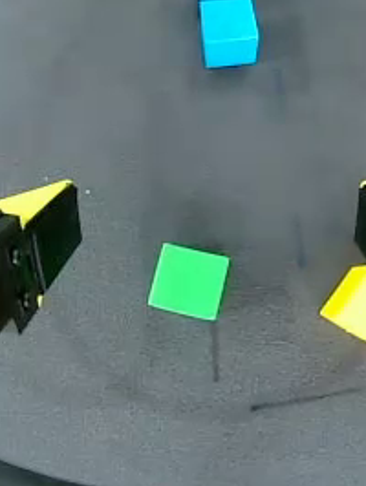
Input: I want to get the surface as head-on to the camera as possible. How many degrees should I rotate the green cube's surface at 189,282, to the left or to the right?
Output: Turn it right by 6°.
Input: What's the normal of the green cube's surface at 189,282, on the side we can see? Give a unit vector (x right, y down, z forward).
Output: (-0.11, -0.09, -0.99)
